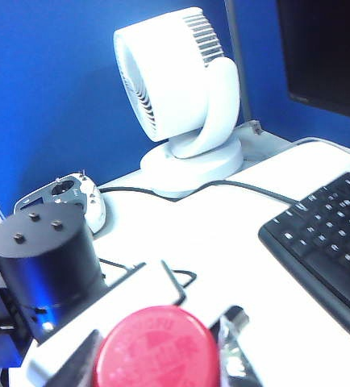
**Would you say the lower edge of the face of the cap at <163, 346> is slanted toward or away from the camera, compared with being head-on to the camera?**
Toward the camera

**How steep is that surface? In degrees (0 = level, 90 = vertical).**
11°

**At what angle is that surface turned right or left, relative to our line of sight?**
7° left

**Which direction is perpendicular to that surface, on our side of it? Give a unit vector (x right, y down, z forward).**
[-0.08, -0.80, -0.60]

